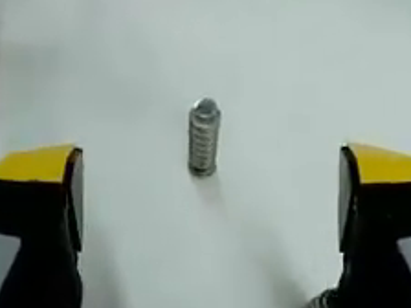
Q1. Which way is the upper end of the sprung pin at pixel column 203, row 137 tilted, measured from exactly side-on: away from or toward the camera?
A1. Toward.

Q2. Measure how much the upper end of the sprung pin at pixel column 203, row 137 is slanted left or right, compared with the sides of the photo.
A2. 4° right.

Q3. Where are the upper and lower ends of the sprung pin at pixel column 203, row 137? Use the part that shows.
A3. column 206, row 97 and column 201, row 177

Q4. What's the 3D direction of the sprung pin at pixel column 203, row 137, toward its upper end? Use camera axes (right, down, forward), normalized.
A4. (0.04, -0.58, -0.82)

